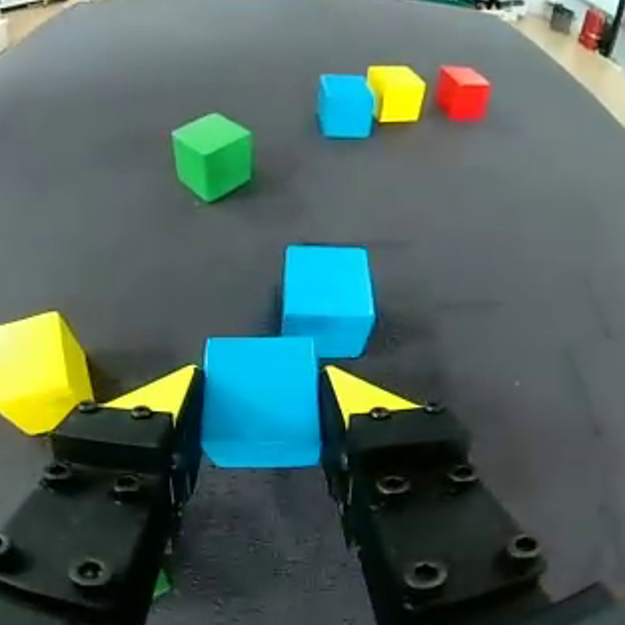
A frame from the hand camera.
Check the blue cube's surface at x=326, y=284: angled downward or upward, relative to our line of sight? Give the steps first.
Normal (right, down, forward): [0.08, -0.54, -0.84]
Result: up
